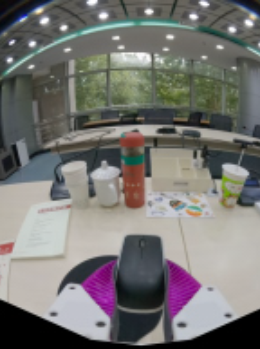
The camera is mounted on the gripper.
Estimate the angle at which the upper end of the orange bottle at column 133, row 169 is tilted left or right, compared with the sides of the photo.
left by 2°
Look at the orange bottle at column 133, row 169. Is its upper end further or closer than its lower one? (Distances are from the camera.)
closer
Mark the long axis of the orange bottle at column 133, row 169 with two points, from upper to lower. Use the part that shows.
column 131, row 132 and column 134, row 207
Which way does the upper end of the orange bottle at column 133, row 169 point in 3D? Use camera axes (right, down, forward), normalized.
x=-0.05, y=-0.93, z=-0.36
